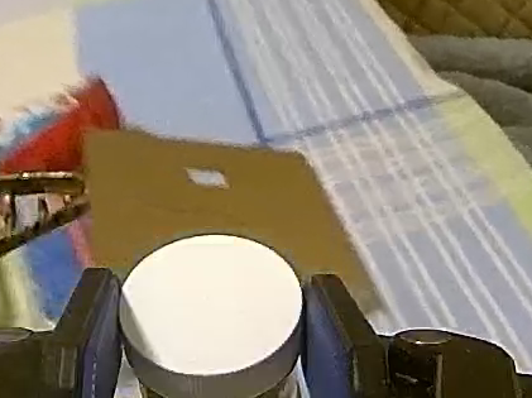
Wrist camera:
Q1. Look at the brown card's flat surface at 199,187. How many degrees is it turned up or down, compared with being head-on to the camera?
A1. 56 degrees up

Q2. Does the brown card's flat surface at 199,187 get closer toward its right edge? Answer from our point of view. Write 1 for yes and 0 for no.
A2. 0

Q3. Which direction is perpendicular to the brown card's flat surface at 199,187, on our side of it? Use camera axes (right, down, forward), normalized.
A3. x=0.22, y=-0.81, z=-0.54

